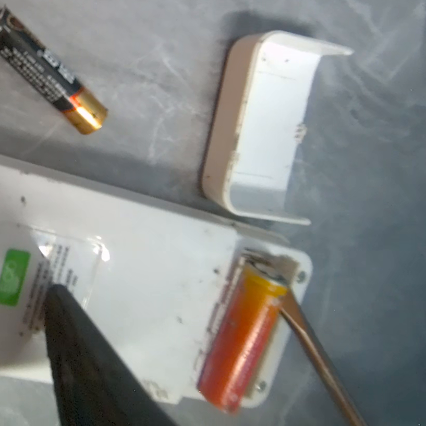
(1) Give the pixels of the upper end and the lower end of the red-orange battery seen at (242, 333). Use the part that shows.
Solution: (266, 263) and (217, 408)
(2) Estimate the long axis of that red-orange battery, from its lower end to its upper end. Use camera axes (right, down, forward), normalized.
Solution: [0.33, -0.94, -0.09]
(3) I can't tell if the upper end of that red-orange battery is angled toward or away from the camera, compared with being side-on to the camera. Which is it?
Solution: Toward.
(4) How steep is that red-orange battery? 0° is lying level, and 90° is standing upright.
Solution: 0°.
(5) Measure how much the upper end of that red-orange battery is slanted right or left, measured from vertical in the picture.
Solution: Right by 19°.
